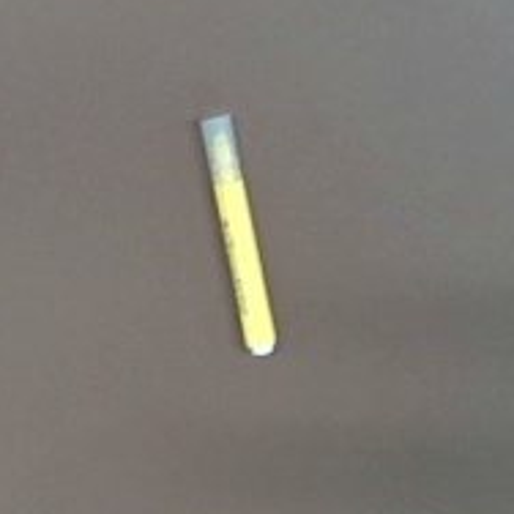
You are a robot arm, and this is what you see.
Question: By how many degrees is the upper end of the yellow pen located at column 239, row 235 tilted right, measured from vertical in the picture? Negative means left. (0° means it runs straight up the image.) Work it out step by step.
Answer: Ends: upper column 214, row 116; lower column 263, row 355
Result: -12

